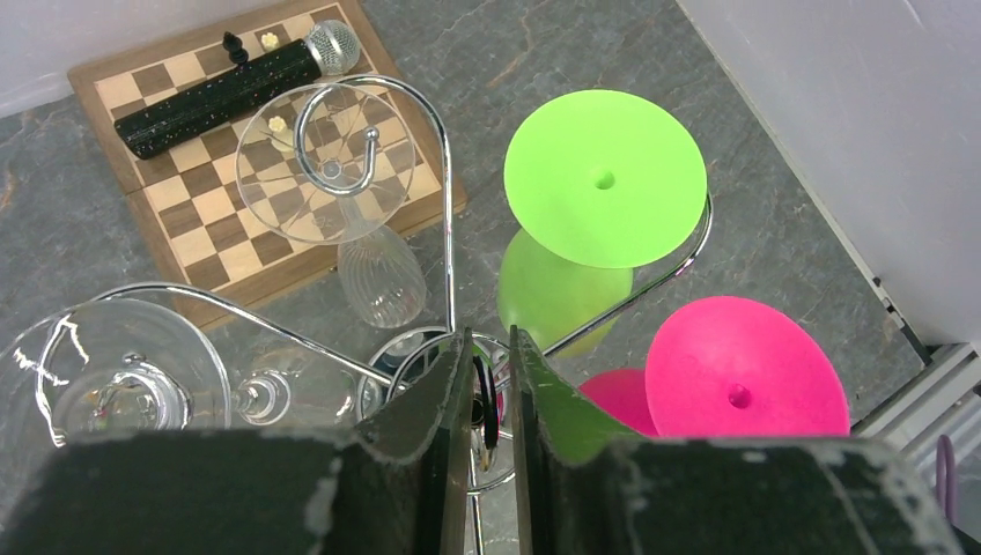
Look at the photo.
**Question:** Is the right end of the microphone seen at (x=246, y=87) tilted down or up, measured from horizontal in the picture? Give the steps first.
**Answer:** Ends: right (x=355, y=35); left (x=126, y=145)
Result: up

